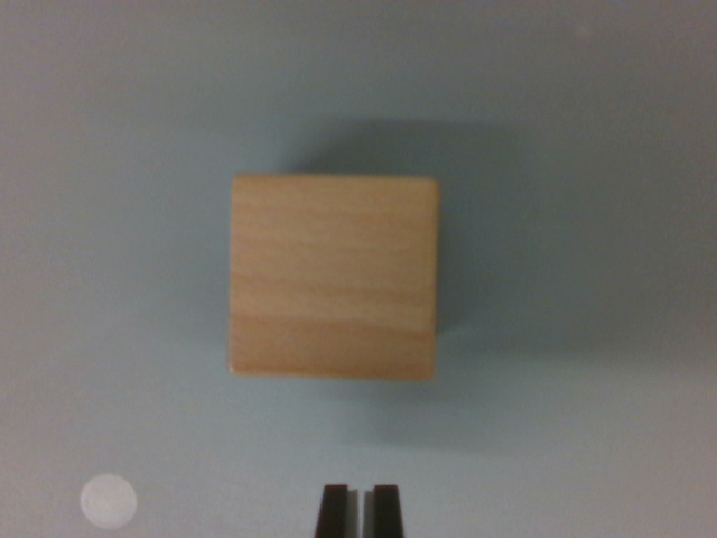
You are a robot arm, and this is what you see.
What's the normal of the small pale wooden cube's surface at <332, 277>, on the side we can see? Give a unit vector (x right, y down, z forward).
(-0.03, 0.04, -1.00)
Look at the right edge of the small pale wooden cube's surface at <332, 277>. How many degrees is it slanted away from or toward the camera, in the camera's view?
toward the camera by 4°
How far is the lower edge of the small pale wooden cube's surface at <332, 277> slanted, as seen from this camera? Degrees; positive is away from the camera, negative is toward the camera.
3
